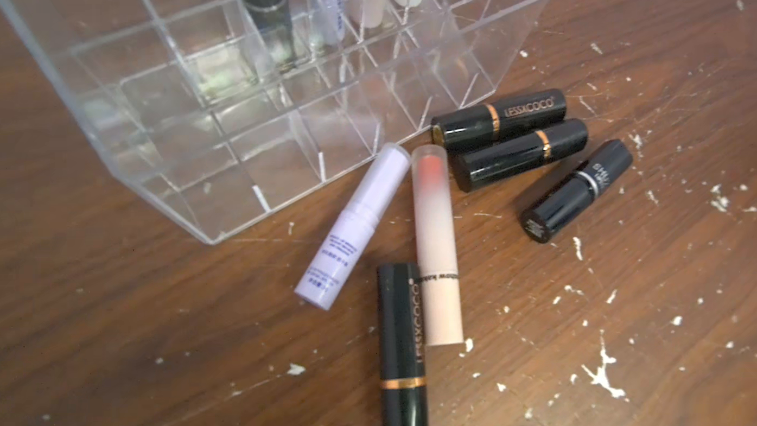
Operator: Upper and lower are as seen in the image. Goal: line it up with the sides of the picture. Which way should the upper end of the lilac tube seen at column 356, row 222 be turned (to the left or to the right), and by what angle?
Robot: Turn it left by 29 degrees
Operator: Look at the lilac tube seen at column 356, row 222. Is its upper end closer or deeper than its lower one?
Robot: Deeper
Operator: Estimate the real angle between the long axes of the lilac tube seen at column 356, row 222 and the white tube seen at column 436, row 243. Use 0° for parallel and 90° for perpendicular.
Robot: 30 degrees
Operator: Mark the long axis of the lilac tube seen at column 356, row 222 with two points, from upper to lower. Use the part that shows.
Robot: column 399, row 146 and column 311, row 303
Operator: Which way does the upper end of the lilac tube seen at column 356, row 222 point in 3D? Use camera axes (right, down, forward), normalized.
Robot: x=0.47, y=-0.81, z=0.36
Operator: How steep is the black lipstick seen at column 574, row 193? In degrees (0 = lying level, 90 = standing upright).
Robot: 2 degrees
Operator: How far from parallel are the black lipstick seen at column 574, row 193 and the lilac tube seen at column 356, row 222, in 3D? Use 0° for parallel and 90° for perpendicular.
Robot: 25 degrees
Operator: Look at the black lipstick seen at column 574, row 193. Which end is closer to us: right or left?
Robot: Left
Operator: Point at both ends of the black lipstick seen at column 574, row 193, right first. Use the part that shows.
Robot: column 626, row 147 and column 528, row 235
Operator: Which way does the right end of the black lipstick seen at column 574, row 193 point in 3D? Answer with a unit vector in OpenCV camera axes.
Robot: x=0.80, y=-0.55, z=0.23
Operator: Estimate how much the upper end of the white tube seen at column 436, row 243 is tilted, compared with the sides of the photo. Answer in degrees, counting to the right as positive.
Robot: -5
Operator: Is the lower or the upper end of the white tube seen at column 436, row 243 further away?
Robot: Upper
